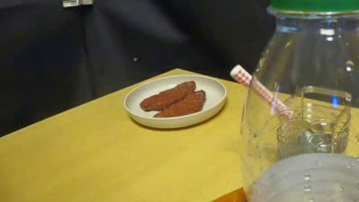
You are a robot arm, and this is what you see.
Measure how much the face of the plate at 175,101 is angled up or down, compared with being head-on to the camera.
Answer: up by 62°
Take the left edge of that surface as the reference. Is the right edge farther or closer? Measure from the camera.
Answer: closer
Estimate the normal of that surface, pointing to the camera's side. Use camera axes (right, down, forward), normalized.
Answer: [-0.21, -0.86, -0.46]
